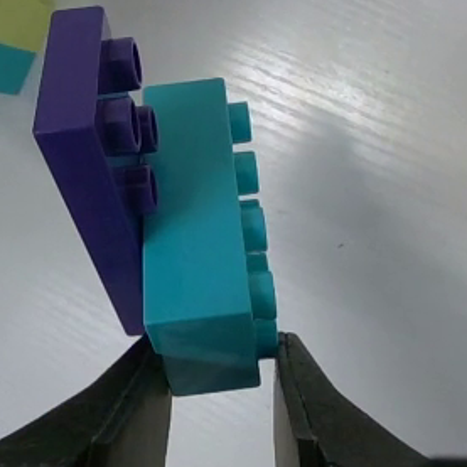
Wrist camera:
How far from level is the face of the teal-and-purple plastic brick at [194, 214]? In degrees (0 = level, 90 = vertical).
46 degrees
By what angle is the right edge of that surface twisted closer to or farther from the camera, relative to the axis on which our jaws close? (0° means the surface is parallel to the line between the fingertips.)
1 degree closer
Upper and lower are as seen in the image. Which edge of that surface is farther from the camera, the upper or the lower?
Upper
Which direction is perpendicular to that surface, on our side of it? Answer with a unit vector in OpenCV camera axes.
(-0.05, -0.62, -0.79)
